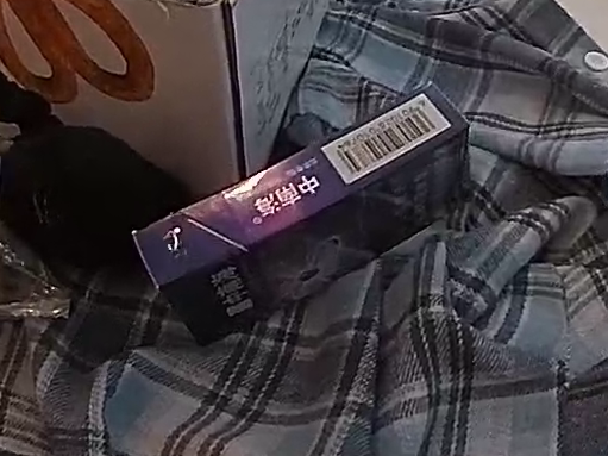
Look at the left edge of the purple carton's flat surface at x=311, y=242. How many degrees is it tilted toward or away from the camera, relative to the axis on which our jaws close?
Toward by 29 degrees
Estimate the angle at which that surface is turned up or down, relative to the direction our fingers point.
Down by 16 degrees
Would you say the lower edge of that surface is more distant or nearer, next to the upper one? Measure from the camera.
More distant
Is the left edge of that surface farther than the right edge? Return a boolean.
False
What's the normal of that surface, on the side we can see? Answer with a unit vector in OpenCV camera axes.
(0.49, 0.73, -0.48)
